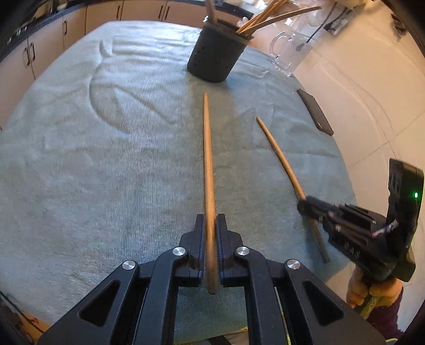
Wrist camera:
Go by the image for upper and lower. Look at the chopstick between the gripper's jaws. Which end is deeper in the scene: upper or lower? Upper.
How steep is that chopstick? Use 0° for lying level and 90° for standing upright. 7 deg.
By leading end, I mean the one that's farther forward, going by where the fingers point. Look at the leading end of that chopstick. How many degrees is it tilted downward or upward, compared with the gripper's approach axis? 43 deg up.
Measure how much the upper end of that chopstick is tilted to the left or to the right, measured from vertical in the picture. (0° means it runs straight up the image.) 2 deg left.
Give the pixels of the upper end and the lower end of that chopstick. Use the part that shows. x=205, y=92 and x=213, y=294
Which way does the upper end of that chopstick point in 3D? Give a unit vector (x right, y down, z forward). x=-0.05, y=-0.83, z=0.55
